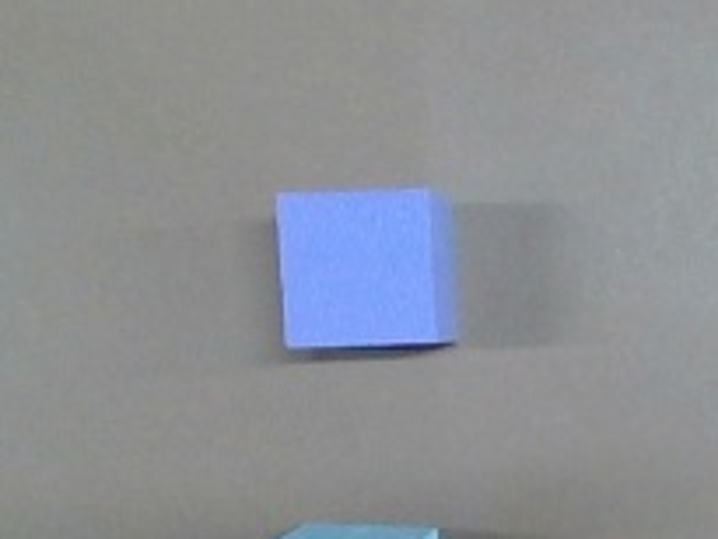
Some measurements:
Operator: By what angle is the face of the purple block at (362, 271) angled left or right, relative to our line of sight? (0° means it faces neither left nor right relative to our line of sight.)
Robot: 13° left
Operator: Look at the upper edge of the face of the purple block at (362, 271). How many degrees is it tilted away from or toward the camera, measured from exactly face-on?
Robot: 2° away from the camera
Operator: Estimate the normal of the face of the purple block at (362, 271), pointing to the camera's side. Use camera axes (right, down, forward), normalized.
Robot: [-0.23, -0.03, -0.97]
